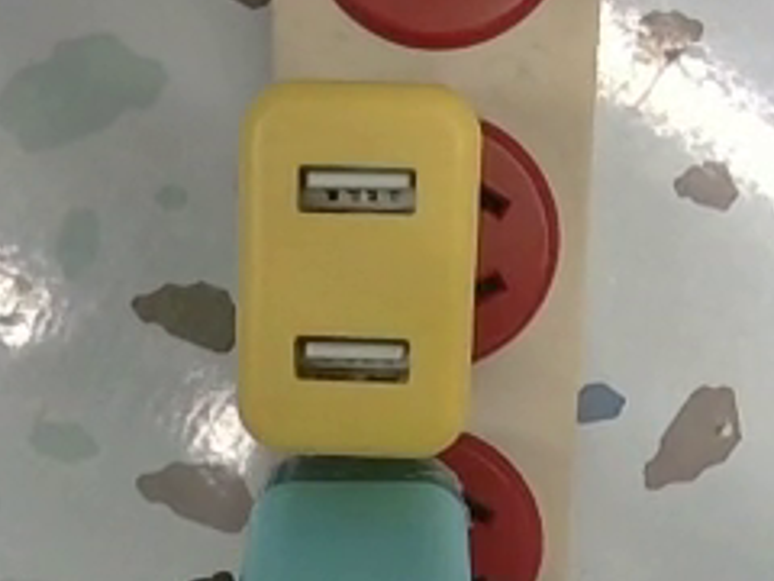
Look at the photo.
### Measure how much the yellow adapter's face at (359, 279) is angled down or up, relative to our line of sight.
Down by 6°.

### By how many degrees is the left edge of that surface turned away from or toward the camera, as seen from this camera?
Away from the camera by 2°.

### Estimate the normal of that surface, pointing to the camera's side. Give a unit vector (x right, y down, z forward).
[-0.01, 0.11, -0.99]

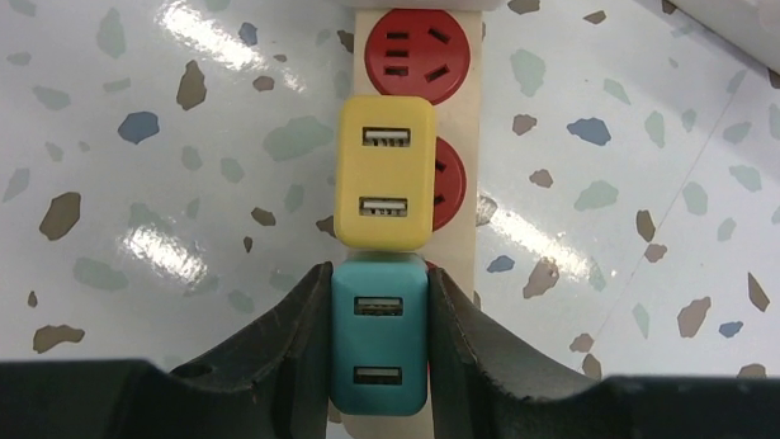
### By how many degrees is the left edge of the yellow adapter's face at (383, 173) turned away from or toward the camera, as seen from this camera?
Away from the camera by 1°.

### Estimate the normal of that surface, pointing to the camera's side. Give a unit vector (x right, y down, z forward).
[0.00, -0.02, -1.00]

